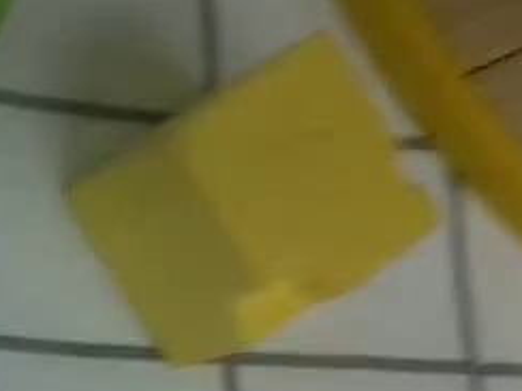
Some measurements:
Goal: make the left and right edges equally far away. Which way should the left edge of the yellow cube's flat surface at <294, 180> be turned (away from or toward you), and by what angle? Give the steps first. Normal (right, down, forward): x=0.56, y=-0.25, z=-0.79
Result: Turn it away from me by 36°
